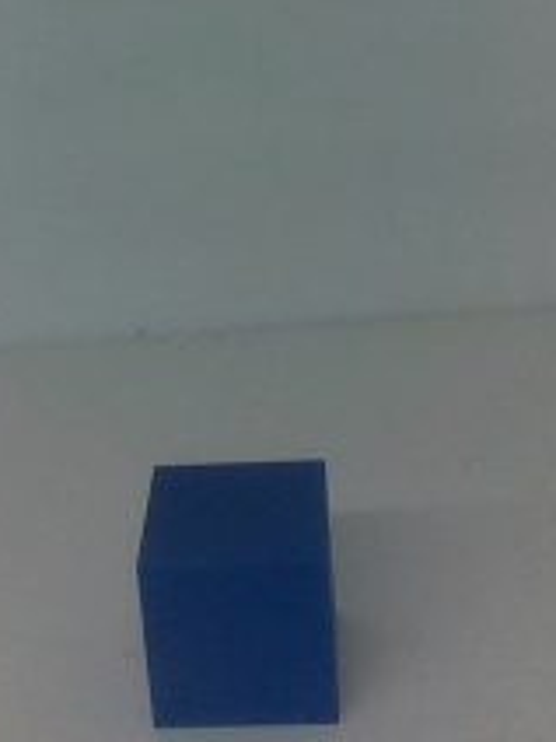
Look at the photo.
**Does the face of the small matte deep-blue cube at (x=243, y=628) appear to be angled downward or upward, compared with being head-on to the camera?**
Down.

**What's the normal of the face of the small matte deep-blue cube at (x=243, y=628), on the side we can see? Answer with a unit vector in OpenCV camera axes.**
[0.01, 0.45, -0.89]

